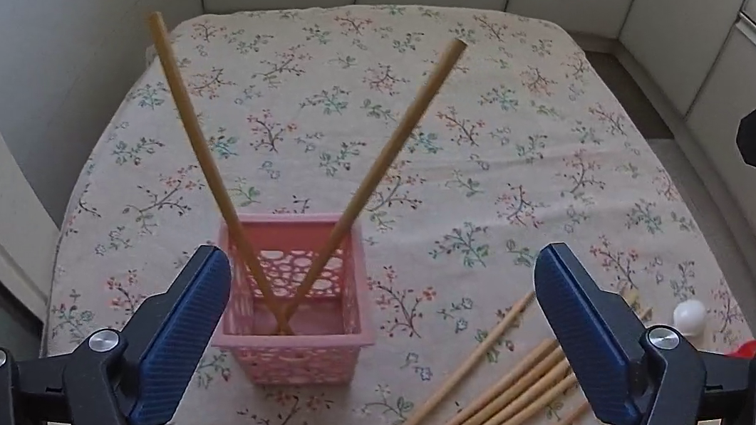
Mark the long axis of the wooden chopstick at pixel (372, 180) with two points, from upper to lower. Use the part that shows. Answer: (460, 40) and (283, 318)
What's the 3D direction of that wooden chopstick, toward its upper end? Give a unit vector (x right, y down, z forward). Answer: [0.52, -0.79, -0.32]
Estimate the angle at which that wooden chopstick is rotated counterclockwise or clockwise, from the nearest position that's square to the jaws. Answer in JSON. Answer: {"direction": "clockwise", "degrees": 31}
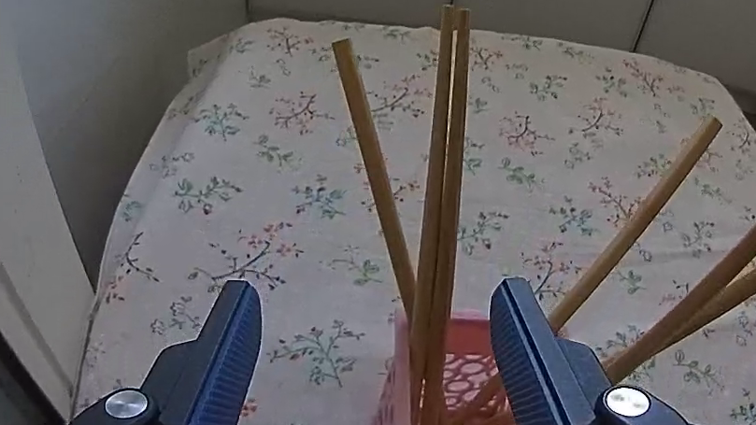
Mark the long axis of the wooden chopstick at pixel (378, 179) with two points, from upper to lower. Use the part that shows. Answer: (340, 39) and (416, 318)
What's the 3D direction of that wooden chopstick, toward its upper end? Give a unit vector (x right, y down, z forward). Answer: [-0.25, -0.93, -0.28]
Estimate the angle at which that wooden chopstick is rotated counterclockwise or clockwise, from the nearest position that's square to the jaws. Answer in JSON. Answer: {"direction": "counterclockwise", "degrees": 15}
